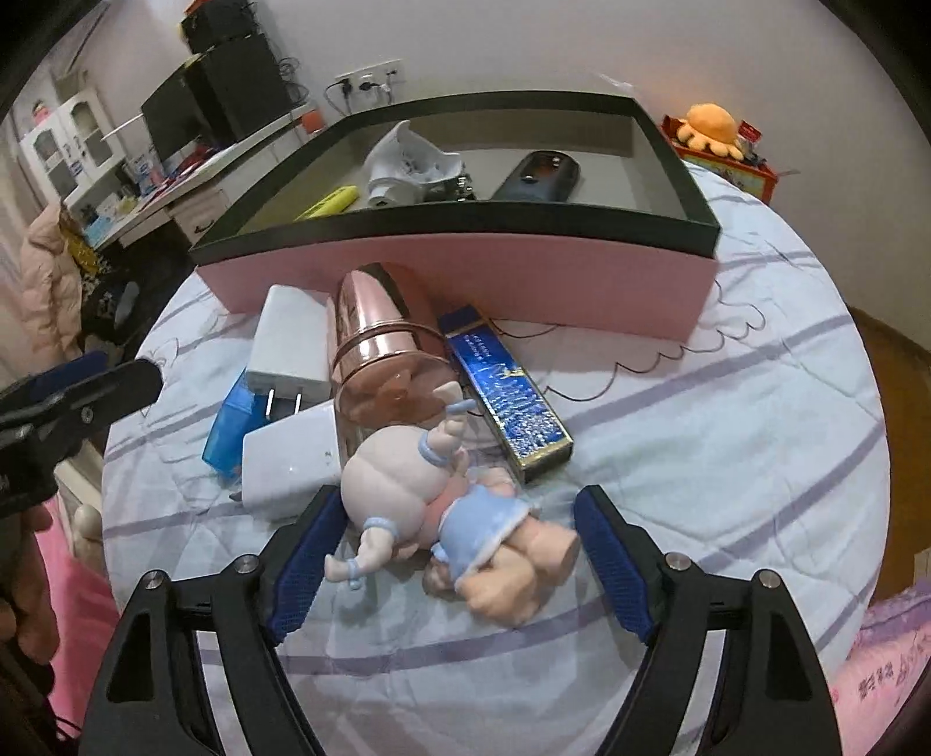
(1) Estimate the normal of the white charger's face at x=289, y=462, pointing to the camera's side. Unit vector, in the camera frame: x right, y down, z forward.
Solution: [-0.22, -0.52, -0.82]
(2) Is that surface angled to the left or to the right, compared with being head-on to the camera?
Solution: Left.
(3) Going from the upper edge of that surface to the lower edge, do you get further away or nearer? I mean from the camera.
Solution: Nearer.
